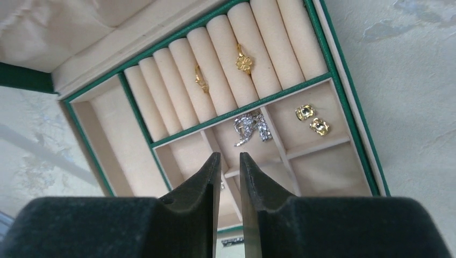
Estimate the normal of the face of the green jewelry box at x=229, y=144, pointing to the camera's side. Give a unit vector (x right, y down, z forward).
[-0.33, 0.23, -0.91]

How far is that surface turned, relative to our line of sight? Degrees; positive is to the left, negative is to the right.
20

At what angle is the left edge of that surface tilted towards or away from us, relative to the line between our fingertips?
Away by 18°.

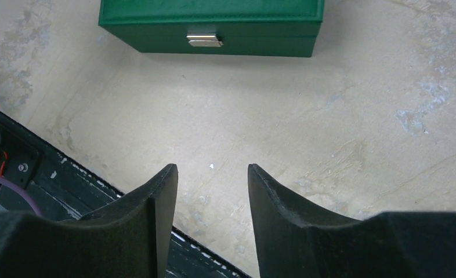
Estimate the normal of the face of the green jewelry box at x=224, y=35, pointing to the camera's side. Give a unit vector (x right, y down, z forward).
[-0.11, 0.99, -0.06]

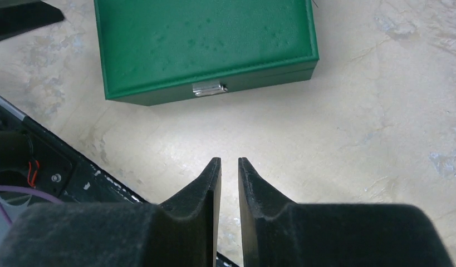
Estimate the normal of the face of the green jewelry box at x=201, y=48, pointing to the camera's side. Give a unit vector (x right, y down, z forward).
[-0.24, 0.01, -0.97]

